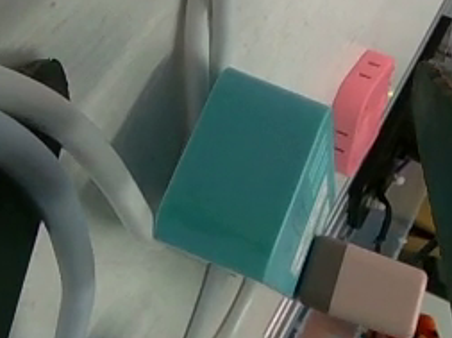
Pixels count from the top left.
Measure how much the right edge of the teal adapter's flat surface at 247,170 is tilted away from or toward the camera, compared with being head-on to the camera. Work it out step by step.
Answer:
Normal (right, down, forward): (-0.08, -0.23, -0.97)
Result: 3° toward
